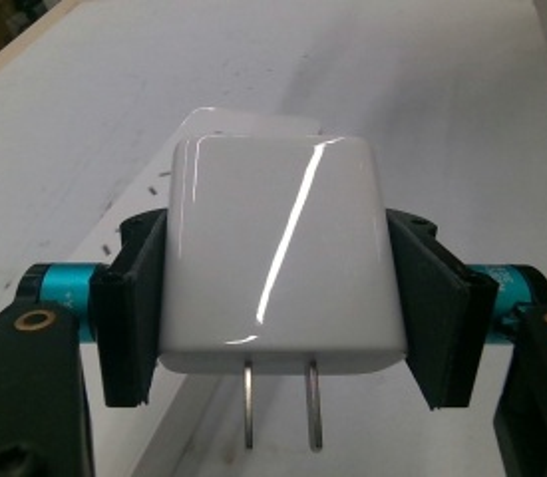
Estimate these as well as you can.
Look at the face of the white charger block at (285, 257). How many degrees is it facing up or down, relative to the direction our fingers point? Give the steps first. Normal (right, down, forward): x=0.07, y=-0.44, z=-0.90
Fingers: x=-0.08, y=-0.32, z=0.94
Result: Up by 45°.
